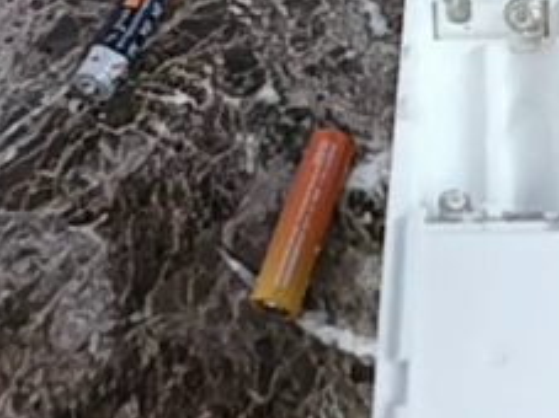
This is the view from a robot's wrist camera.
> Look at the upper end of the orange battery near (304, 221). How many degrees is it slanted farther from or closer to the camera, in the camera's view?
farther by 24 degrees
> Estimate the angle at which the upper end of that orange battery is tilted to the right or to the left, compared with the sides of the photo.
right by 20 degrees
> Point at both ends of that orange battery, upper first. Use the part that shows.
(337, 131) and (271, 312)
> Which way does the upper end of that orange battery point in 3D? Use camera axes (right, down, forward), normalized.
(0.33, -0.85, 0.41)
